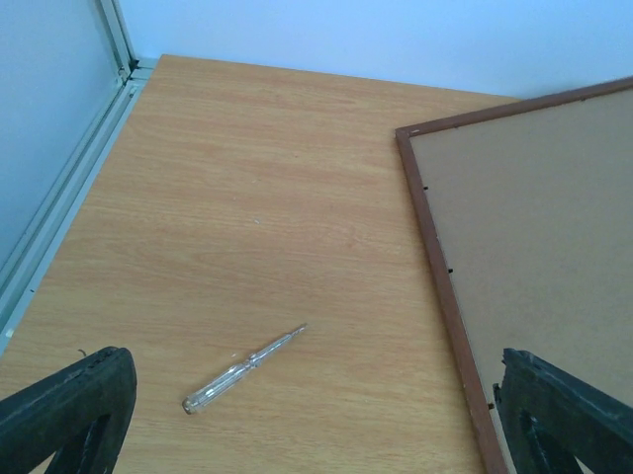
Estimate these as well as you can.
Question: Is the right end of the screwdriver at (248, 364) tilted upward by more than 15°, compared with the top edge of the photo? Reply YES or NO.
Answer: YES

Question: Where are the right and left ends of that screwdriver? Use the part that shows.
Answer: (305, 324) and (184, 409)

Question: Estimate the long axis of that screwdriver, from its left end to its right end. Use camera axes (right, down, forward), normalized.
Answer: x=0.78, y=-0.47, z=0.41

